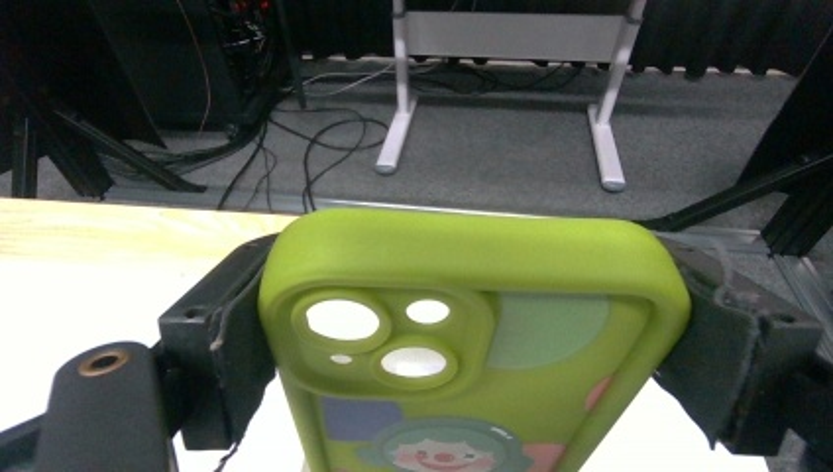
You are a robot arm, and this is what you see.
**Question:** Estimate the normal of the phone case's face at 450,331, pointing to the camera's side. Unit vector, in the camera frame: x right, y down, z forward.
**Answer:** [0.01, 0.61, -0.79]

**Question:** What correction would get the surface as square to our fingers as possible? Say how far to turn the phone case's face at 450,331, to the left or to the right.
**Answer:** 0 degrees

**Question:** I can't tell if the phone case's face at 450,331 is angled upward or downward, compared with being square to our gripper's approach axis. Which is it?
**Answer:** Downward

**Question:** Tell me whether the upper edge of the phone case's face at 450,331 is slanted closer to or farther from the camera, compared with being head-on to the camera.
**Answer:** Closer to the camera

